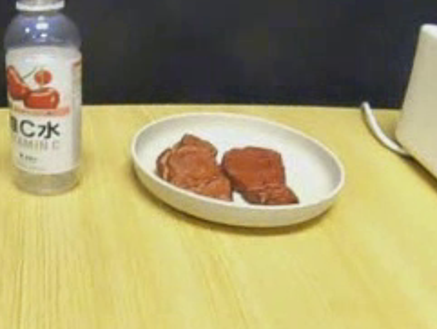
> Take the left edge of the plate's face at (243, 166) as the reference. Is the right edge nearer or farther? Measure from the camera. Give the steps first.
Normal (right, down, forward): x=0.14, y=-0.87, z=-0.47
Result: farther
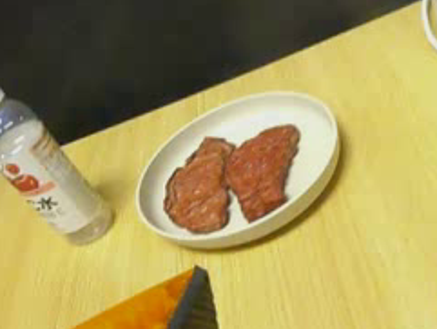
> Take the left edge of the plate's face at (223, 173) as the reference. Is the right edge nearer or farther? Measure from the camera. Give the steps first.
Normal (right, down, forward): x=-0.47, y=-0.67, z=-0.58
Result: nearer
